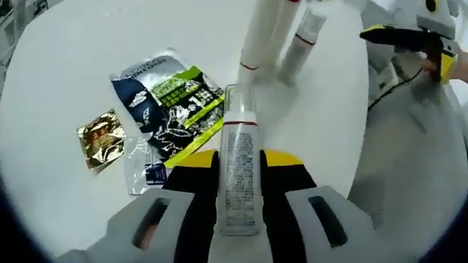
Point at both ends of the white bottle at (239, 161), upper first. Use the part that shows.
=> (240, 84) and (237, 235)
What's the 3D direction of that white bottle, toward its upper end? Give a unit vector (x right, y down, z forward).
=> x=0.03, y=-0.91, z=0.42
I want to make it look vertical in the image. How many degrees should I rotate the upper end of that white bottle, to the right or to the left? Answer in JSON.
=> {"turn": "left", "degrees": 1}
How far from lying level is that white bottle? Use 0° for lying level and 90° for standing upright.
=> 1 deg
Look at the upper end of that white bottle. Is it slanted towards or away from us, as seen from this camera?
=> Away
